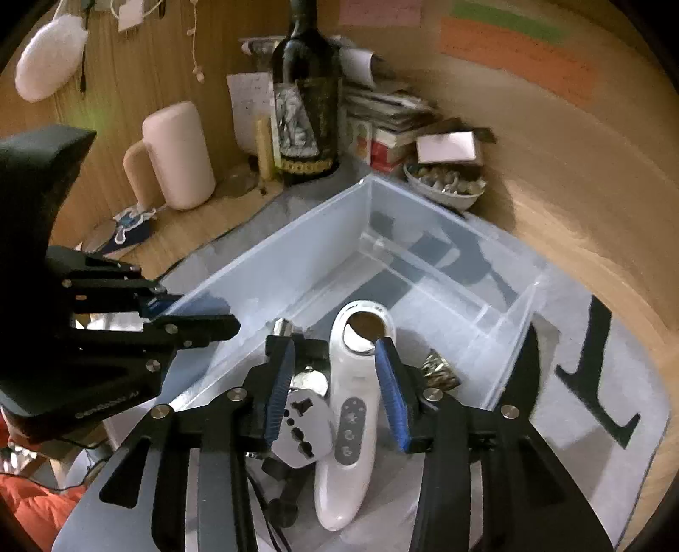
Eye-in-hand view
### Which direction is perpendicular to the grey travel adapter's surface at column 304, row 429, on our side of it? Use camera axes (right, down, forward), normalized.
x=-0.04, y=-0.50, z=-0.87

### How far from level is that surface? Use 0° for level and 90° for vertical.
11 deg

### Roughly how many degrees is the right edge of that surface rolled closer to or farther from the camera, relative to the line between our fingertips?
4 deg closer

